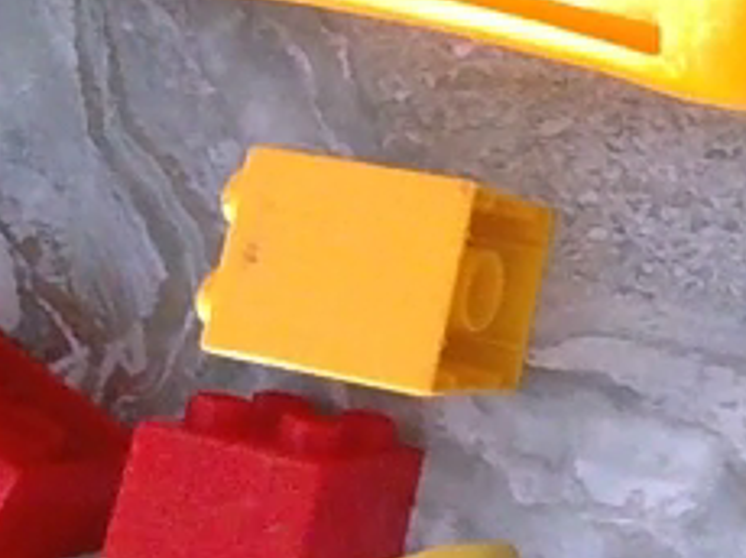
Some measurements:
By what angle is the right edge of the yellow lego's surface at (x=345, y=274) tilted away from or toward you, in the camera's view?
Toward me by 29°
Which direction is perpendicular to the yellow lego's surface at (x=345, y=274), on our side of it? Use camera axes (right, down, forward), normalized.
(-0.47, -0.07, -0.88)
